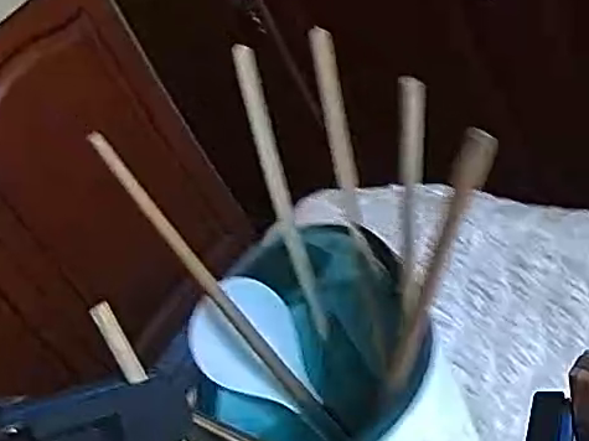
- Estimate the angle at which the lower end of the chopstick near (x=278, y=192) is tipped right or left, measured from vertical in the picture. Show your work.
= Ends: lower (x=325, y=339); upper (x=240, y=43)
Result: 16° right
